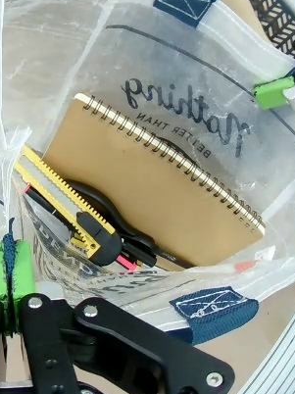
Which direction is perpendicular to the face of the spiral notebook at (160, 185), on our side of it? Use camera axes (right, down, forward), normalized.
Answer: x=-0.20, y=0.71, z=-0.68
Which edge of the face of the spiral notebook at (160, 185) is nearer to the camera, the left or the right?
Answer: right
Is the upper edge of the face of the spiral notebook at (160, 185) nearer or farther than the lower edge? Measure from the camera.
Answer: nearer
